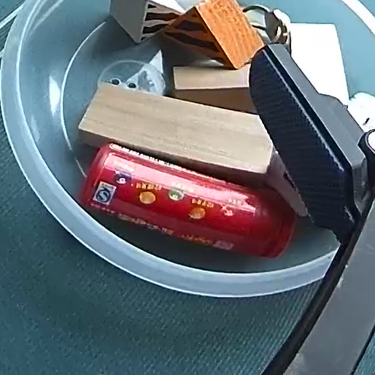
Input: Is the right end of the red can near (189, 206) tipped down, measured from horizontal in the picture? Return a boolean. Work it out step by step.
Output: Ends: right (293, 234); left (88, 168)
Result: true
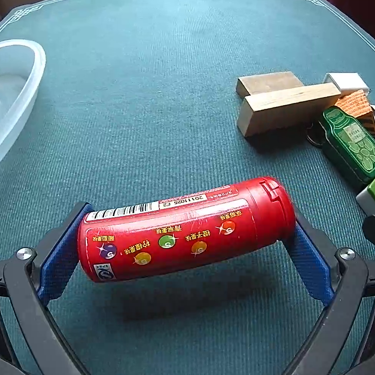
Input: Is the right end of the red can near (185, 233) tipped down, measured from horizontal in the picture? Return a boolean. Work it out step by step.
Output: Ends: right (290, 200); left (78, 253)
Result: false
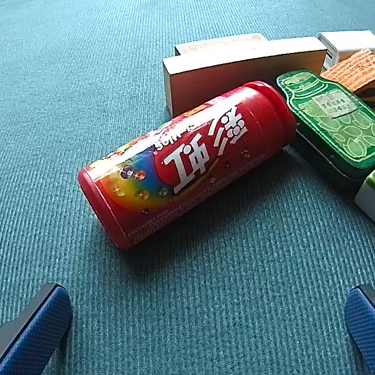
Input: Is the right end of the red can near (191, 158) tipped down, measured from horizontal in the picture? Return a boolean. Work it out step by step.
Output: Ends: right (285, 101); left (98, 218)
Result: false
